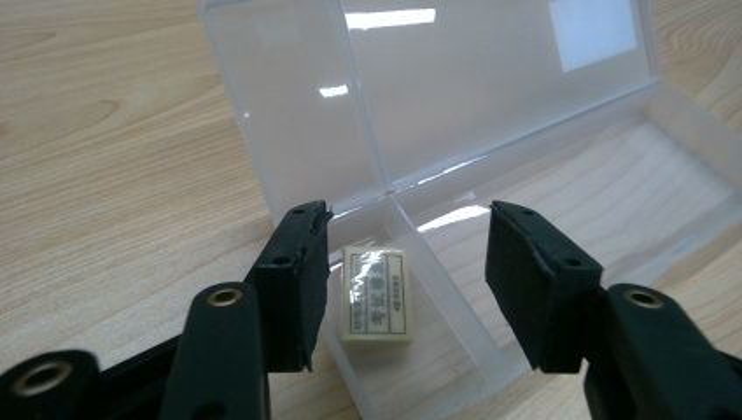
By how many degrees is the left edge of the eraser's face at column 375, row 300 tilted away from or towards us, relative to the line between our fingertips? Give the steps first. Normal (right, down, forward): [0.08, -0.54, -0.84]
Line between the fingertips: [1.00, 0.00, 0.00]
Result: 5 degrees towards us
